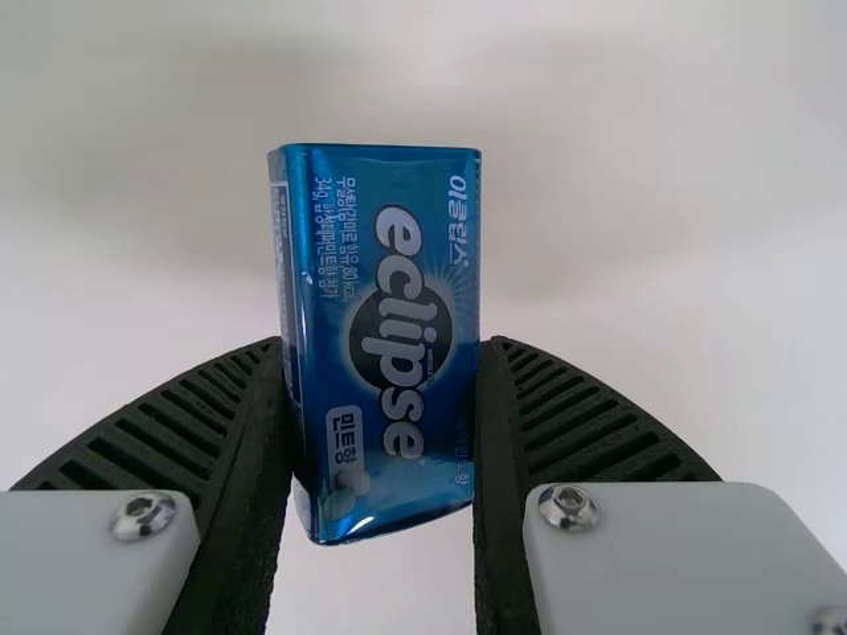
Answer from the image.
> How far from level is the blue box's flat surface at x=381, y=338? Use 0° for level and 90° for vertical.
15°
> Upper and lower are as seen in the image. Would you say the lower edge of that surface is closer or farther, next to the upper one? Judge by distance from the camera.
farther
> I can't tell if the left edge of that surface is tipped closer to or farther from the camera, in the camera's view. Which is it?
closer
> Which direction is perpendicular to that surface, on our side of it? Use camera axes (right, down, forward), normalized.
(0.35, 0.15, -0.92)
